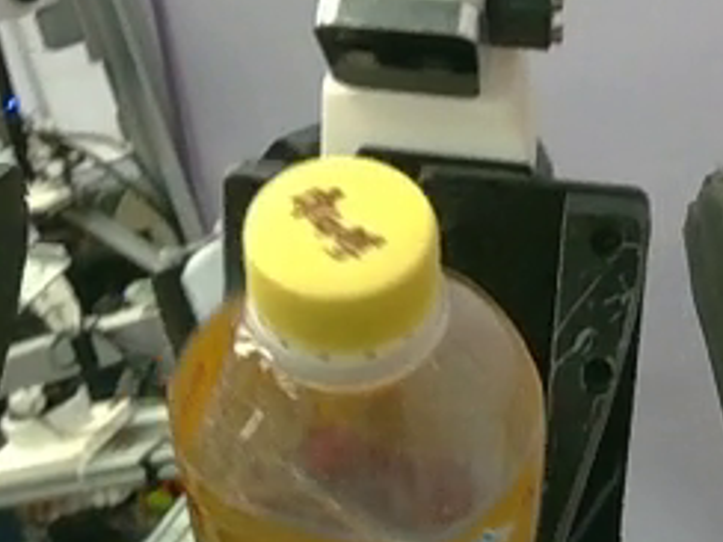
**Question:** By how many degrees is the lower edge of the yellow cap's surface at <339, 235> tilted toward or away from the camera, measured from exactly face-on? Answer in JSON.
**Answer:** {"direction": "toward", "degrees": 39}

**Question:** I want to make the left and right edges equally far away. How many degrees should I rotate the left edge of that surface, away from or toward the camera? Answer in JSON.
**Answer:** {"turn": "toward", "degrees": 6}

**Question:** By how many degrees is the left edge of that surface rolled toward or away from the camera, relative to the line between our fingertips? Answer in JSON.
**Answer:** {"direction": "away", "degrees": 4}

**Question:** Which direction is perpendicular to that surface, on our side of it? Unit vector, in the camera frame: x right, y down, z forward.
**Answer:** x=-0.07, y=-0.61, z=-0.79

